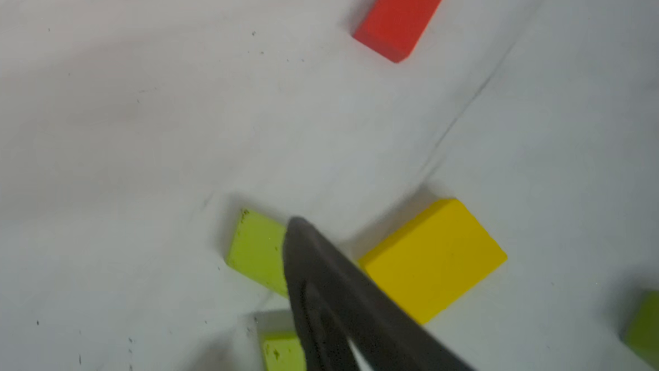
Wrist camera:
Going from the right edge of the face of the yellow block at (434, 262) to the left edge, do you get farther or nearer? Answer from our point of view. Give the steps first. Normal (right, down, forward): x=0.32, y=-0.05, z=-0.95
Result: Nearer.
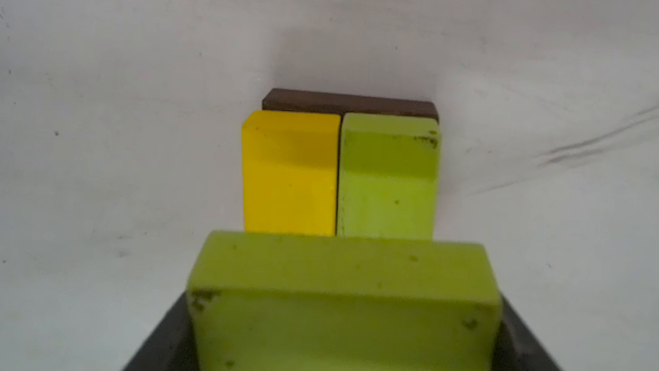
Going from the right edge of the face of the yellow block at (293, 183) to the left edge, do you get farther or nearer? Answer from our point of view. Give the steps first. Normal (right, down, forward): x=-0.14, y=0.43, z=-0.89
Result: Farther.
